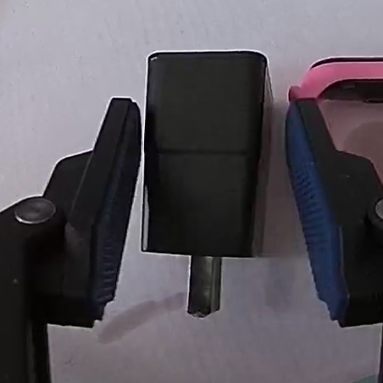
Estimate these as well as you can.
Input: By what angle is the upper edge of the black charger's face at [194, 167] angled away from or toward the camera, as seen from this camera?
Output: 3 degrees away.
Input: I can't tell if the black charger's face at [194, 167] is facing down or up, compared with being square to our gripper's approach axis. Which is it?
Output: Up.
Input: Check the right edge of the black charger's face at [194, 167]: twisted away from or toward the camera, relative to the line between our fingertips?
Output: Toward.
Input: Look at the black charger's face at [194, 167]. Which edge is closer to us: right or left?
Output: Right.
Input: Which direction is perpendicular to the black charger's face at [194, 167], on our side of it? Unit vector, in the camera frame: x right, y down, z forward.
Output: x=-0.17, y=-0.01, z=-0.99
